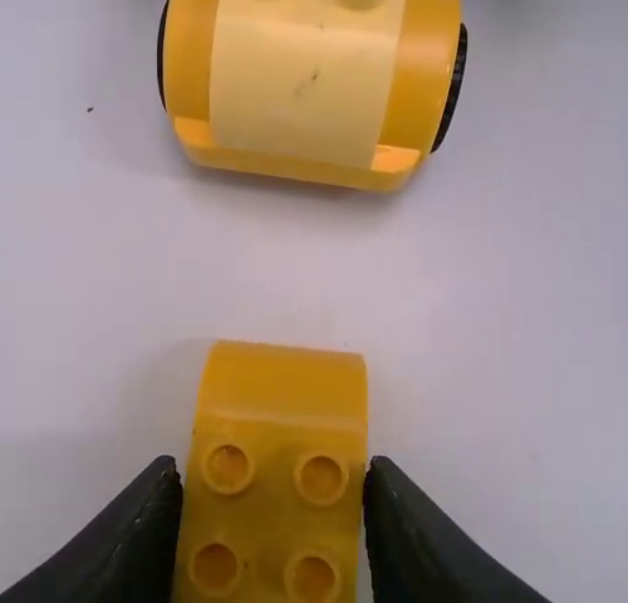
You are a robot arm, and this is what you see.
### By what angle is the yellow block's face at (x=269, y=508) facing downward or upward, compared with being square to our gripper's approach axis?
39° up

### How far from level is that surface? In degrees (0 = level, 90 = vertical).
3°

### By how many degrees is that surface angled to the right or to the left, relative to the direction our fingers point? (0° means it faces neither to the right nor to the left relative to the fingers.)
1° left

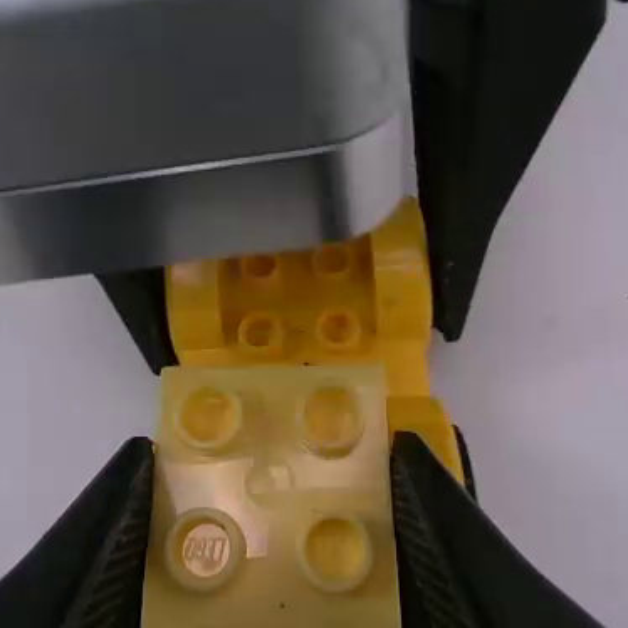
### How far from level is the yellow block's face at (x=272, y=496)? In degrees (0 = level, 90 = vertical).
2°

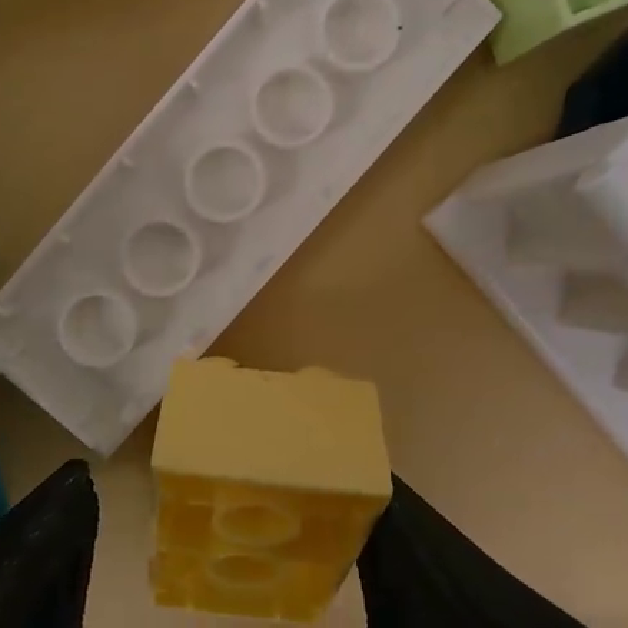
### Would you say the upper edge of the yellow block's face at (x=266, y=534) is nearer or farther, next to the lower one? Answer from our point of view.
Nearer

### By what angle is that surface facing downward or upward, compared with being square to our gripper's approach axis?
10° down

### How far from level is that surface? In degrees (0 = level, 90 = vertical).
29°

